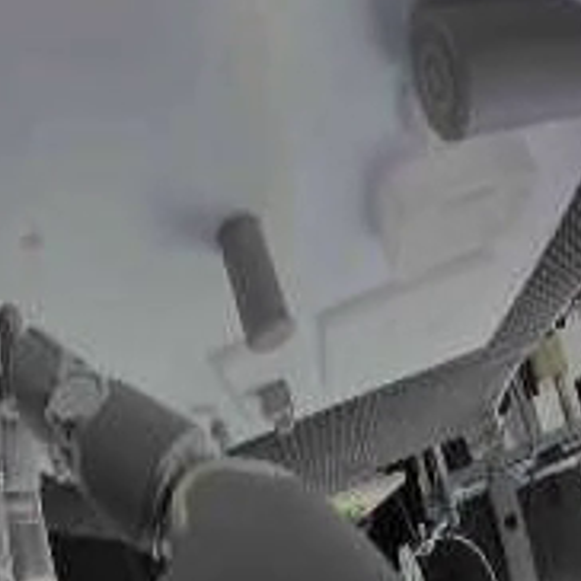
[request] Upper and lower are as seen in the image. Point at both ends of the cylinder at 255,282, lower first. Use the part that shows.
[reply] 274,348 and 234,217
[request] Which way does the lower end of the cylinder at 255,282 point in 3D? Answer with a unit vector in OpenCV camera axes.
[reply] (0.31, 0.79, -0.53)
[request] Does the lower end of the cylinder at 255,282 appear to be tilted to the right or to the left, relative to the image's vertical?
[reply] to the right
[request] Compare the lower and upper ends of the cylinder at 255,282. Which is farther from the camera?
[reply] the upper end
